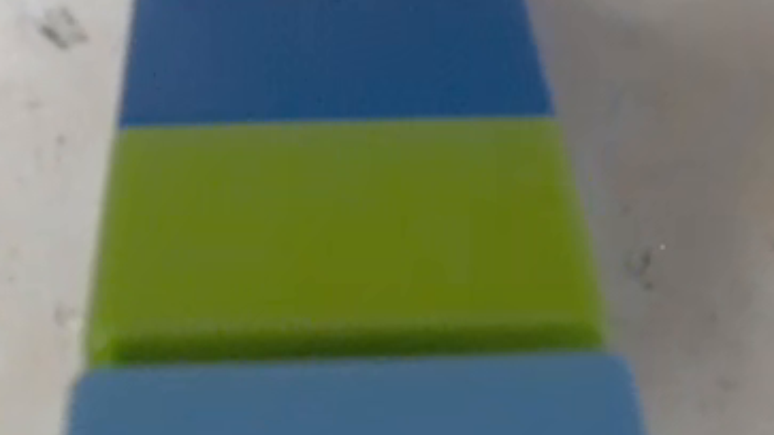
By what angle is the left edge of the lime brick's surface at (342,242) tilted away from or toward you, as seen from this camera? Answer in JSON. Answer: {"direction": "none", "degrees": 0}
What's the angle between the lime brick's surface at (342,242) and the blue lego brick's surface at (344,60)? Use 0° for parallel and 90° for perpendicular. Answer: 8°
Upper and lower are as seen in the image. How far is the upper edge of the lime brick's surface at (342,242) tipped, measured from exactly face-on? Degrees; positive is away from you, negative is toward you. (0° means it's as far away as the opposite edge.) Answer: 44
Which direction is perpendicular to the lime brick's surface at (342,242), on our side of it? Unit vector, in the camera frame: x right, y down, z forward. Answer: [0.02, -0.71, -0.71]
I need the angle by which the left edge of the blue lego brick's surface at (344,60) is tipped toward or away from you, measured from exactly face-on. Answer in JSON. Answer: {"direction": "none", "degrees": 0}
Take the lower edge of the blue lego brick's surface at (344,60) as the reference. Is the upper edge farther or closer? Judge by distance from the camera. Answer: farther
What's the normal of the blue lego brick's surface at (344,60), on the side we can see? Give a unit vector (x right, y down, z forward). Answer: [0.01, -0.80, -0.60]
